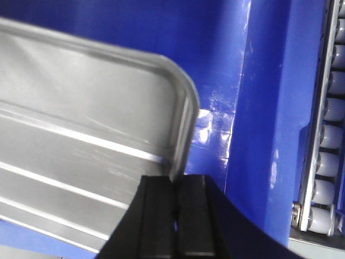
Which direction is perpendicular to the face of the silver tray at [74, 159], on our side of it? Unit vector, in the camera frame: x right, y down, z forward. [-0.26, 0.18, -0.95]
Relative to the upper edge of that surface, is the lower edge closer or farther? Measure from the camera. farther
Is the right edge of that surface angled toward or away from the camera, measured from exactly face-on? toward
